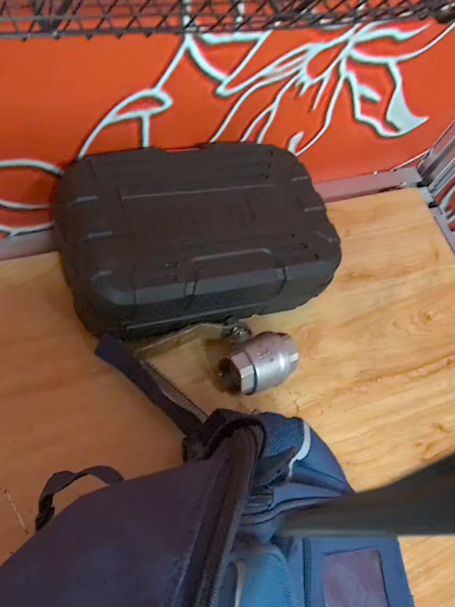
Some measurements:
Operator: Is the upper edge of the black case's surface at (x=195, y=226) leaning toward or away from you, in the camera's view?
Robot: Away
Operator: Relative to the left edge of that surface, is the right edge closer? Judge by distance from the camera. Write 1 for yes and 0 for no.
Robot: 0
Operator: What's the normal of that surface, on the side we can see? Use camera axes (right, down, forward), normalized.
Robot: [0.38, -0.54, -0.75]
